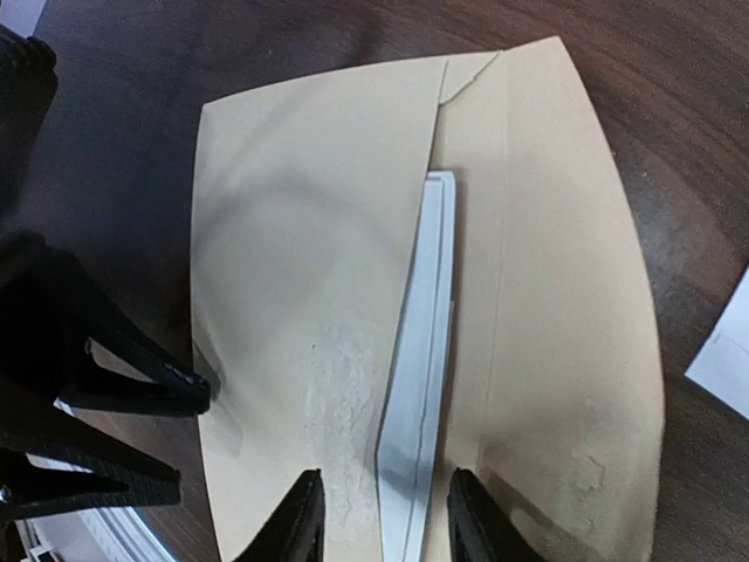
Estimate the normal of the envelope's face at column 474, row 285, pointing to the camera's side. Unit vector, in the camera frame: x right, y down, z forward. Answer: [-0.42, 0.07, -0.90]
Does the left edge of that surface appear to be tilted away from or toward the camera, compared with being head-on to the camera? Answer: away from the camera
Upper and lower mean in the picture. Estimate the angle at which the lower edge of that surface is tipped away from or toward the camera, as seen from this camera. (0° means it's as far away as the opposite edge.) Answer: 5 deg away from the camera
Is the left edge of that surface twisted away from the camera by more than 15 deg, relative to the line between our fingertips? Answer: yep
